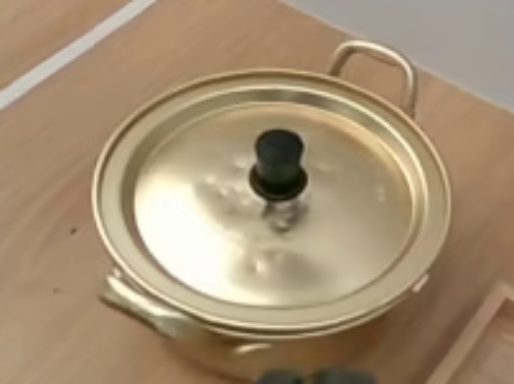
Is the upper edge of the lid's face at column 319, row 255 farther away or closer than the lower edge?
Farther away.
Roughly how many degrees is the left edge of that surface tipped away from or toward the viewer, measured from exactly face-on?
4 degrees toward.
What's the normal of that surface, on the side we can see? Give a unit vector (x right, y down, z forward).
x=0.02, y=-0.70, z=-0.72
